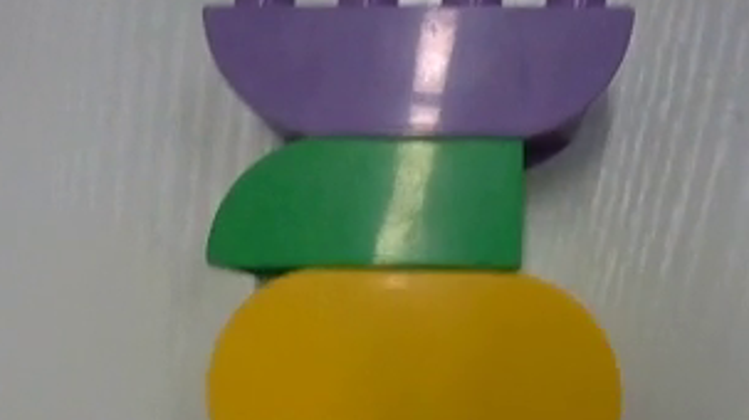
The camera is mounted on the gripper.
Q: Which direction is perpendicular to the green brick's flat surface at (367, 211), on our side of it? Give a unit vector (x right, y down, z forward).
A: (-0.11, -0.16, -0.98)
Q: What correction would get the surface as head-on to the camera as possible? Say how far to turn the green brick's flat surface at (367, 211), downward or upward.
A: turn it down by 9°
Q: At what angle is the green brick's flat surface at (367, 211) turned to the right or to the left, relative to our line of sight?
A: left by 7°
